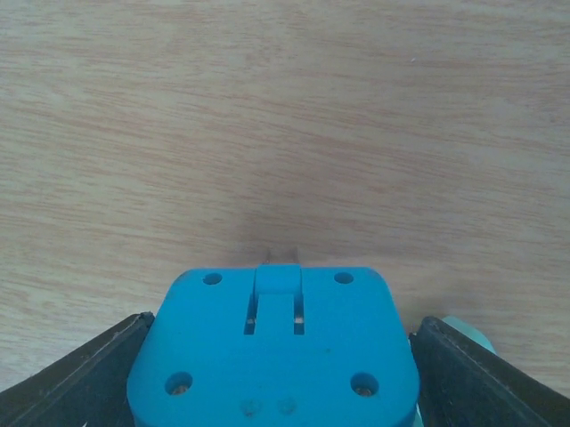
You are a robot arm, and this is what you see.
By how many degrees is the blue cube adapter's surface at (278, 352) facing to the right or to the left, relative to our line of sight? 2 deg left.
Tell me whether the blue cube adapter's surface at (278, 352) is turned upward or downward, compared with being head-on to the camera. Up.
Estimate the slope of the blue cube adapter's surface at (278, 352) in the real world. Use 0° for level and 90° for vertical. 64 deg.
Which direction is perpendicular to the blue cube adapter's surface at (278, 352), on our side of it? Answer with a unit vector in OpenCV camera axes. (-0.01, -0.89, -0.45)
